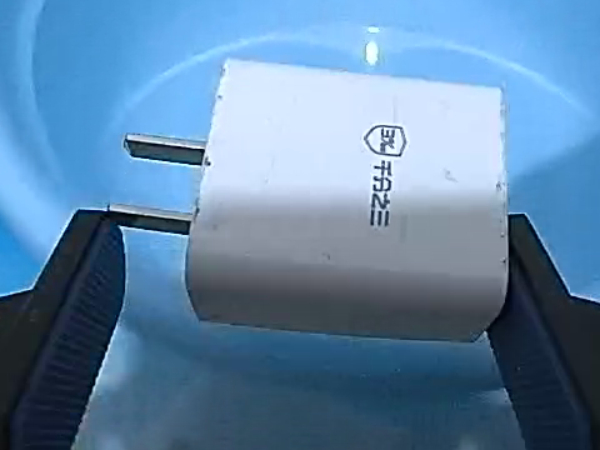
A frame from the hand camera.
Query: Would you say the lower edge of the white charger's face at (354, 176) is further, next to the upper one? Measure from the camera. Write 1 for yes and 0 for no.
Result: 0
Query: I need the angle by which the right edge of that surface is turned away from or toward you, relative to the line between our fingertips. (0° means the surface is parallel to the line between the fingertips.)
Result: Away from me by 1°
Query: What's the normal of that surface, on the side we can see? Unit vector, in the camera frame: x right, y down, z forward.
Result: (0.04, -0.37, -0.93)
